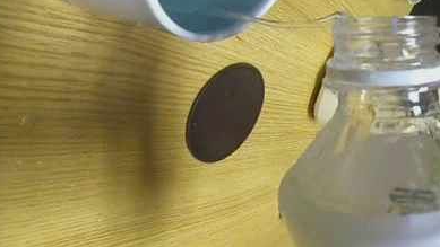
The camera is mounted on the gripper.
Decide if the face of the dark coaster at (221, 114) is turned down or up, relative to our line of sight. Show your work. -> Normal (right, down, forward): [0.72, 0.31, -0.62]
Result: Down.
